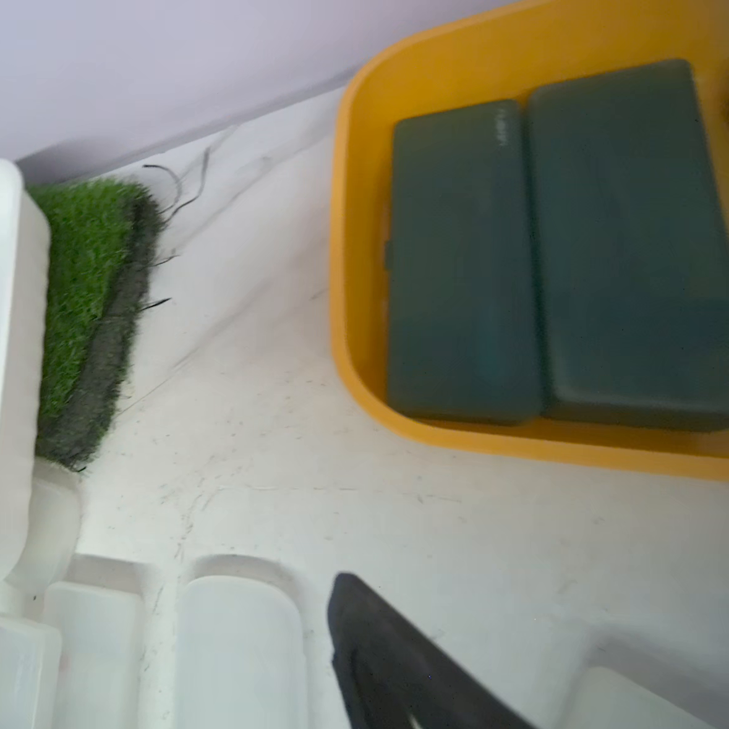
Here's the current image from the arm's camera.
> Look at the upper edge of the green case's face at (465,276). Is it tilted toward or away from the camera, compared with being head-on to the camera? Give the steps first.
Normal (right, down, forward): (0.03, -0.34, -0.94)
Result: Away.
